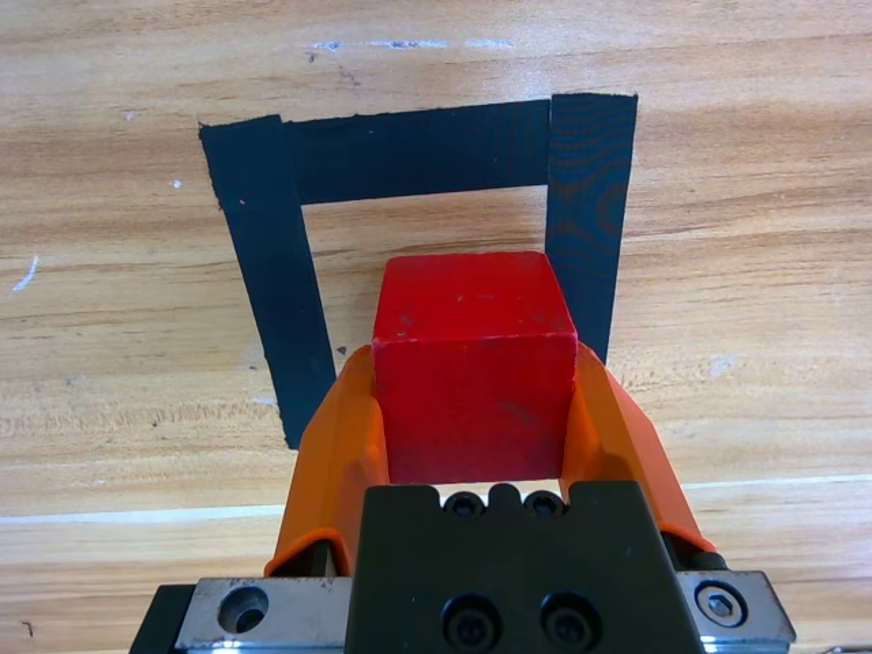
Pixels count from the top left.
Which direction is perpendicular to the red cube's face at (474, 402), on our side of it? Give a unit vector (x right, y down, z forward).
(0.00, 0.53, -0.85)
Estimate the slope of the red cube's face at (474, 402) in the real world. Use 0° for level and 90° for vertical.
1 degree.
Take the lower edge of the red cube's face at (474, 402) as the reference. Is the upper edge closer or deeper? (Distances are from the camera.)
Closer.
